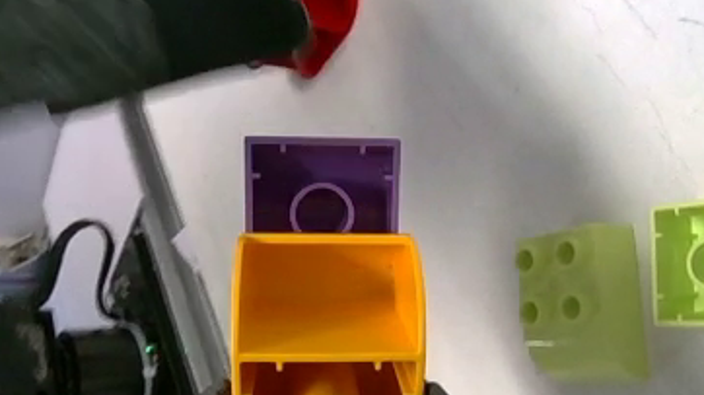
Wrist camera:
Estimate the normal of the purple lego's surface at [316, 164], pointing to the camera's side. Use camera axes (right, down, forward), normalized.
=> [-0.04, 0.17, -0.99]
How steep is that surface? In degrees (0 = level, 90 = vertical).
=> 54°.
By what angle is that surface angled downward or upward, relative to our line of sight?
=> 7° down.
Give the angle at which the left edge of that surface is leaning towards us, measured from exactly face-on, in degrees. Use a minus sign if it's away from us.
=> -5
